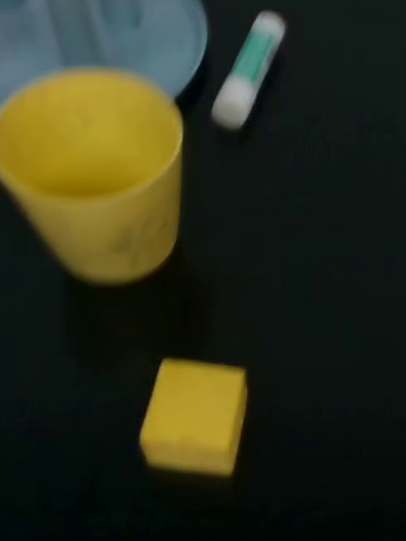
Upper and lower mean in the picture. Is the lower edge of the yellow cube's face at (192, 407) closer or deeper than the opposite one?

closer

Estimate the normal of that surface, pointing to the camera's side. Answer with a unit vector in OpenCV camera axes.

[-0.04, -0.56, -0.82]

